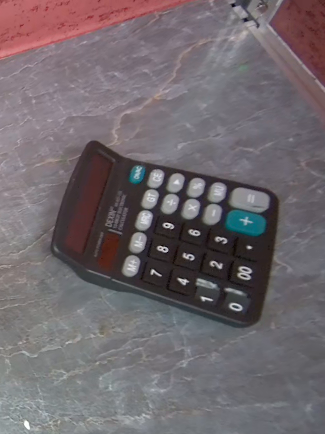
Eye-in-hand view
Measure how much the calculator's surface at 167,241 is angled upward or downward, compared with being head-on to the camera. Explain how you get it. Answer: Normal (right, down, forward): (0.43, -0.51, -0.74)
Result: 31° up.
